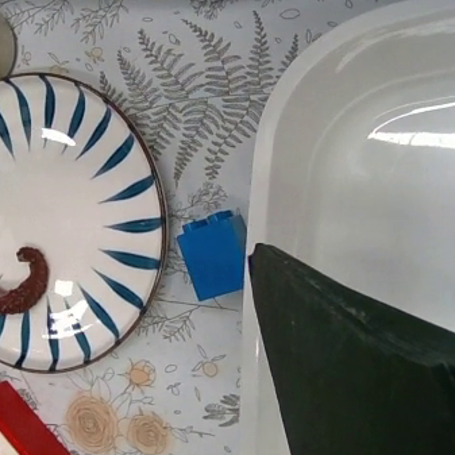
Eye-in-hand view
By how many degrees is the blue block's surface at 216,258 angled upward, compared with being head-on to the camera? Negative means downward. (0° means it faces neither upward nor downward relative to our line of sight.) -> -8
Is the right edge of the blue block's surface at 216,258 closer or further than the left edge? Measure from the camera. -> closer
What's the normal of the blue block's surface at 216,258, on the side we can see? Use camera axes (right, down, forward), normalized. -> x=-0.30, y=0.09, z=-0.95
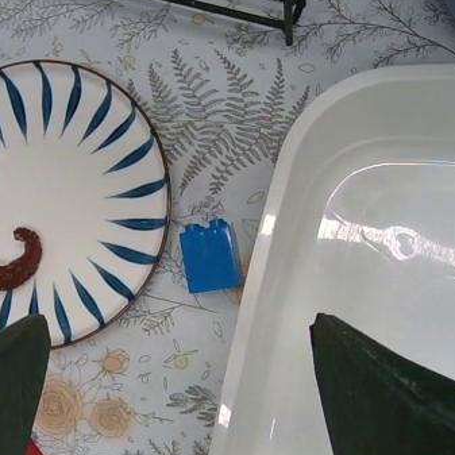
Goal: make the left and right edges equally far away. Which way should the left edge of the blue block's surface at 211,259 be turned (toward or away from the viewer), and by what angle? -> turn it toward the viewer by 11°
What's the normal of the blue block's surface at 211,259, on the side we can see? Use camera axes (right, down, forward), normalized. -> x=-0.16, y=-0.08, z=-0.98
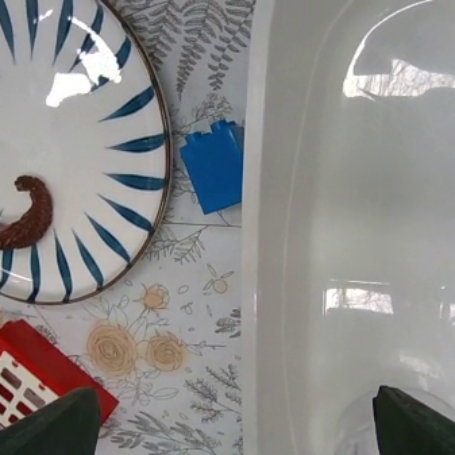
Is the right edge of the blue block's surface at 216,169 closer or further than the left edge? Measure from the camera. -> closer
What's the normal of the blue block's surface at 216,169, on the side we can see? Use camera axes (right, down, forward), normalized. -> x=-0.31, y=0.15, z=-0.94
